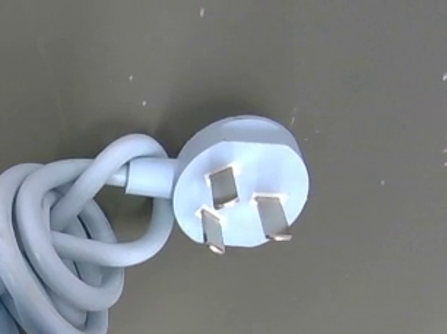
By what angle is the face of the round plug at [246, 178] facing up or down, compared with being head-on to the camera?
7° down
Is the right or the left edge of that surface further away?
the right edge
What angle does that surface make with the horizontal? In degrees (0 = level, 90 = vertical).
5°
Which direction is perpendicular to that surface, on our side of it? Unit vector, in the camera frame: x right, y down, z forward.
(0.24, 0.10, -0.97)
